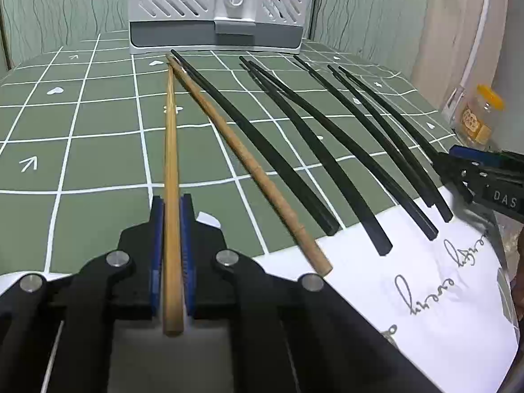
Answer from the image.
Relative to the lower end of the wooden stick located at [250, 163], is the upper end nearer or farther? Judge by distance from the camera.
Farther
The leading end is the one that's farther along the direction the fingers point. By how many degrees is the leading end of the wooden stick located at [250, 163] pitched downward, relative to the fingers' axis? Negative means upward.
-23
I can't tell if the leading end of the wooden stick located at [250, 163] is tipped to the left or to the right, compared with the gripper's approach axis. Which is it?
To the left
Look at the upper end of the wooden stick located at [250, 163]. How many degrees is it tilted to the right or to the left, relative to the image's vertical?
36 deg to the left
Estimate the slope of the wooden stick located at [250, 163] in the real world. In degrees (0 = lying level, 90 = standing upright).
2 deg
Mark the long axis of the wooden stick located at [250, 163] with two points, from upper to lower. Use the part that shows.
[166, 56] and [326, 274]
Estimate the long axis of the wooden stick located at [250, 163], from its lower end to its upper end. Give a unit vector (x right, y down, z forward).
x=-0.50, y=-0.72, z=0.48
